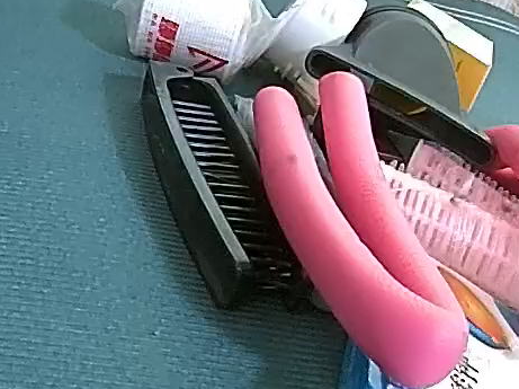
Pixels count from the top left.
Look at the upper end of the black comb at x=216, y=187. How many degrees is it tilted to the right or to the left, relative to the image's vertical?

Left by 19 degrees

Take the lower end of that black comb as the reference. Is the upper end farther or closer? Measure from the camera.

Farther

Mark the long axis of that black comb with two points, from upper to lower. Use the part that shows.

x=167, y=60 and x=258, y=317

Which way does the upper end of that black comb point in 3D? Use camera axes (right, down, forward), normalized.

[-0.25, -0.64, 0.72]

